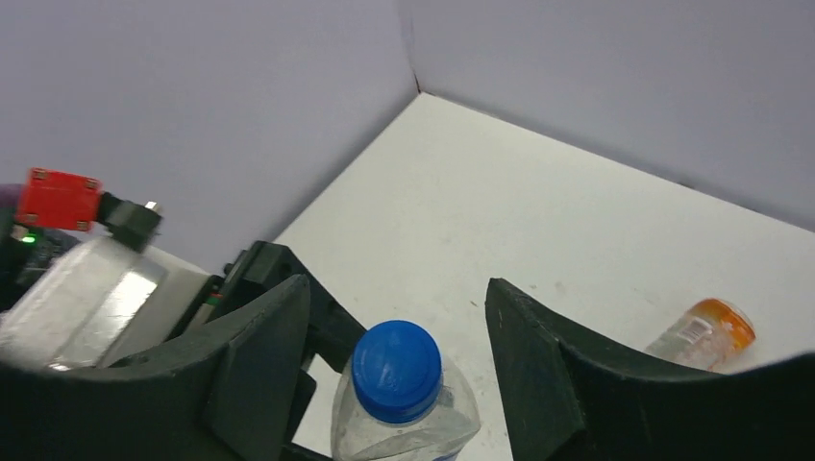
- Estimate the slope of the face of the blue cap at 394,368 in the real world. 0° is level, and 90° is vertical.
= 11 degrees
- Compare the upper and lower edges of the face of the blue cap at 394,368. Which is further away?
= Upper
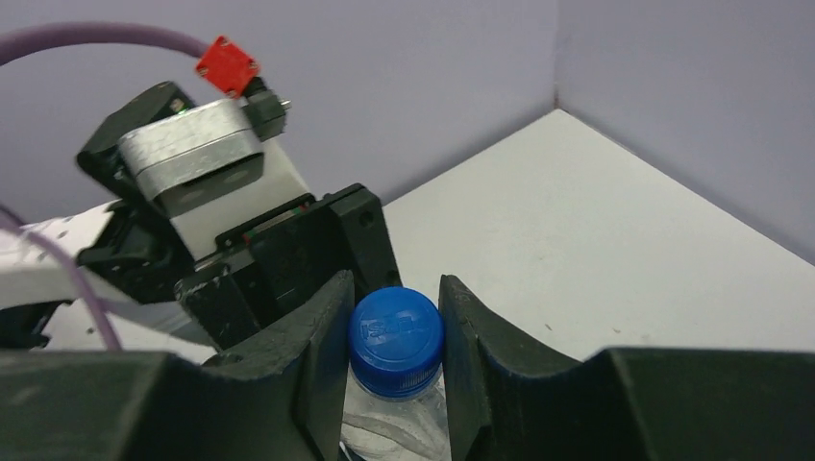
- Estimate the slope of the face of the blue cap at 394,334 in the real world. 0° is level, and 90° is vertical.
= 9 degrees
